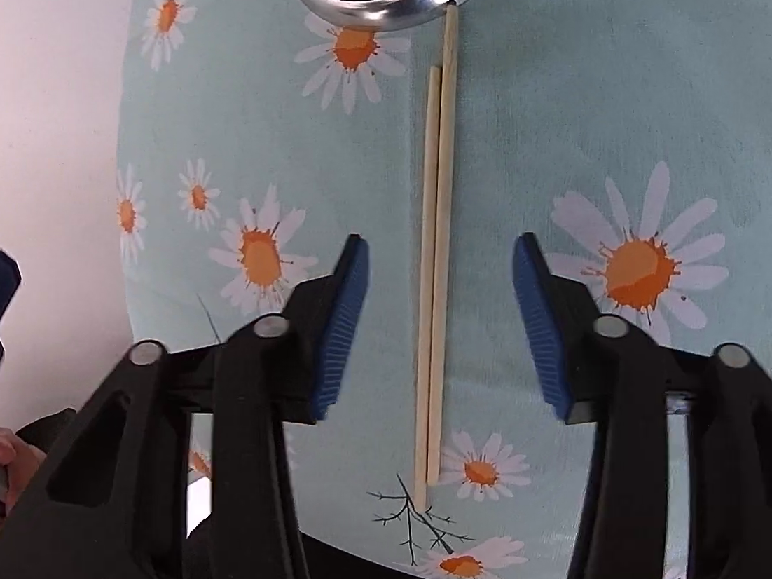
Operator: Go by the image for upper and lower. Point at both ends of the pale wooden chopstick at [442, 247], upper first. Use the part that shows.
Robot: [451, 5] and [430, 484]
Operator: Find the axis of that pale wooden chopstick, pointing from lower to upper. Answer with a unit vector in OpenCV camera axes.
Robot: x=0.03, y=-0.96, z=-0.29
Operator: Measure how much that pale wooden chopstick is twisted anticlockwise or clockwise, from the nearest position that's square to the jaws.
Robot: clockwise by 2°
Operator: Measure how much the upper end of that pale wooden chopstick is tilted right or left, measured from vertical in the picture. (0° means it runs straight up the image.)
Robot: right by 2°
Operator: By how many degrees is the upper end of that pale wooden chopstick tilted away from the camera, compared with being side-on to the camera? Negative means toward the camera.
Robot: -16
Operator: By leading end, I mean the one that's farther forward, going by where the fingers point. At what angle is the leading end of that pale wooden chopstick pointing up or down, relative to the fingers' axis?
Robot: up by 72°
